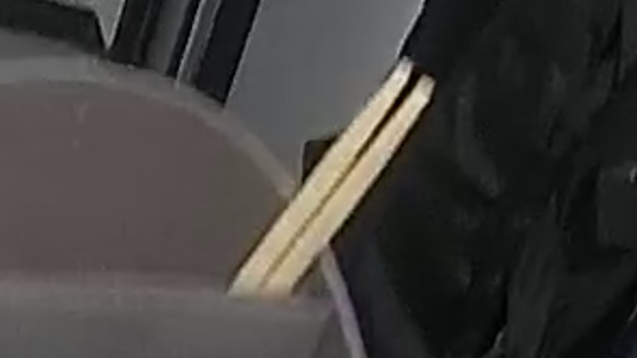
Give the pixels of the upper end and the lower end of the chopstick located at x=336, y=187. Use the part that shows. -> x=422, y=72 and x=249, y=302
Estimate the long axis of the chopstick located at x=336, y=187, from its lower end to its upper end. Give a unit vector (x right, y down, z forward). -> [0.61, -0.79, -0.07]
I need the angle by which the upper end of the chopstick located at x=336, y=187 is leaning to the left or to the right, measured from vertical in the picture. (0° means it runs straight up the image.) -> 37° to the right
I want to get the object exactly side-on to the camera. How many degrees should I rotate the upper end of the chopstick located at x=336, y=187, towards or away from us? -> turn it 4° away from us
